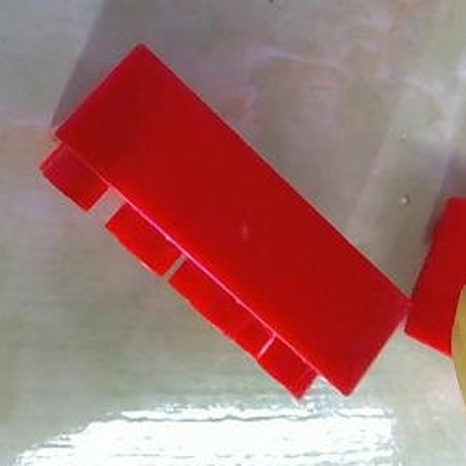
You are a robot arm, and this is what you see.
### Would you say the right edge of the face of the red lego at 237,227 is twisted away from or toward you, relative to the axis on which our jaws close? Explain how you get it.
Normal (right, down, forward): [0.34, 0.13, -0.93]
Line between the fingertips: [1.00, 0.01, 0.01]
Result: Away.

